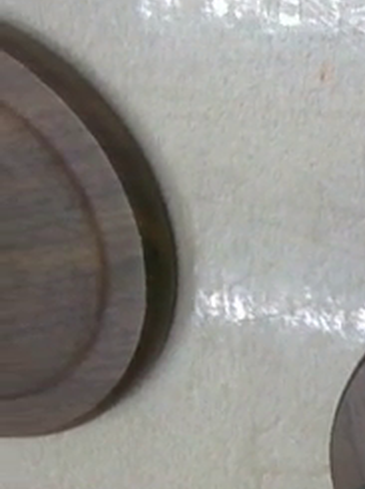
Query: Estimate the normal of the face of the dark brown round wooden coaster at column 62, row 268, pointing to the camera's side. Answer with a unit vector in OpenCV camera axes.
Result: x=-0.60, y=0.25, z=-0.76
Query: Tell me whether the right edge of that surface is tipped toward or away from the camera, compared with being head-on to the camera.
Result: toward
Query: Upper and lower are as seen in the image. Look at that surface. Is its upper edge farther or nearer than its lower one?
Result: nearer
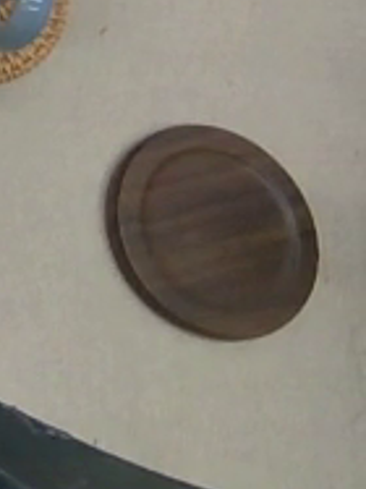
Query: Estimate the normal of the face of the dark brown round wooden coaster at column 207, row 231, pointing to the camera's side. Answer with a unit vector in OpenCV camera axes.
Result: x=0.60, y=-0.19, z=-0.78
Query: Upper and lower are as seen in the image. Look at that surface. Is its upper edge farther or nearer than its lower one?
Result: farther
